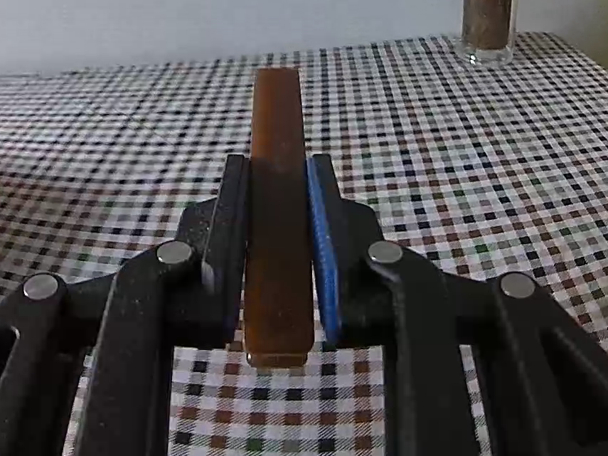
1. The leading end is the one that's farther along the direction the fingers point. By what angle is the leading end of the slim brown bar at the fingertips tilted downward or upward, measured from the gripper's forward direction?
Up by 21°
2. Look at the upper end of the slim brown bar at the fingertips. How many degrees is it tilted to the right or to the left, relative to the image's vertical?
Left by 1°
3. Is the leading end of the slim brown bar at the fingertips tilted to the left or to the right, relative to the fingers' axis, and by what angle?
0°
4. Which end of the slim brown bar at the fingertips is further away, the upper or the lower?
Upper
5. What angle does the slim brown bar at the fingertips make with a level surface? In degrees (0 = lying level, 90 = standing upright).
14°
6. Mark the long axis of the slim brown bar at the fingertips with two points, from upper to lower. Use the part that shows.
(276,68) and (280,367)
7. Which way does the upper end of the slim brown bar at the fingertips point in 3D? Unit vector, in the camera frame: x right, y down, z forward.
x=-0.05, y=-0.85, z=0.52
